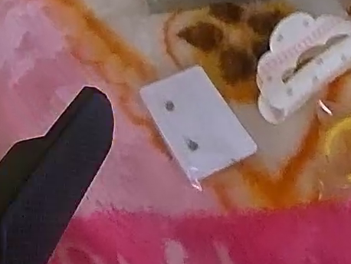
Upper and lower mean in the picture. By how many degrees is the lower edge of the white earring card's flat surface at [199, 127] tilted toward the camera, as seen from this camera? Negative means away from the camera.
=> 31
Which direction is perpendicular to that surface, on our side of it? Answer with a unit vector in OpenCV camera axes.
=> x=-0.05, y=-0.50, z=-0.86
